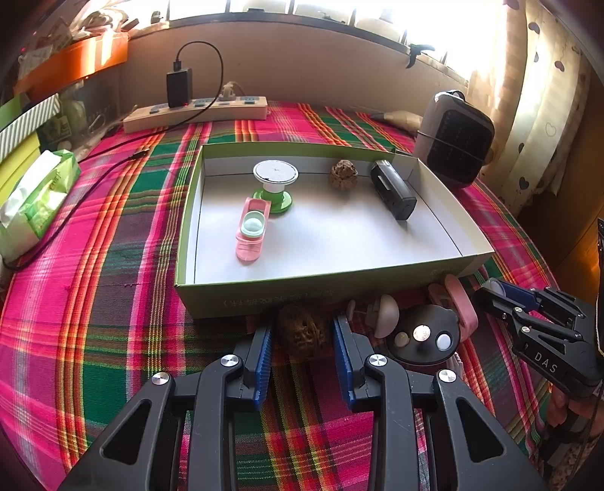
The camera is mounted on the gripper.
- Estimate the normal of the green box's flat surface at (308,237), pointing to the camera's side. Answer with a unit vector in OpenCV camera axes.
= (0.17, -0.64, -0.75)
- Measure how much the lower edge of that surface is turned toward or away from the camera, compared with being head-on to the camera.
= 43° toward
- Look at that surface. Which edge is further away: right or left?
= right
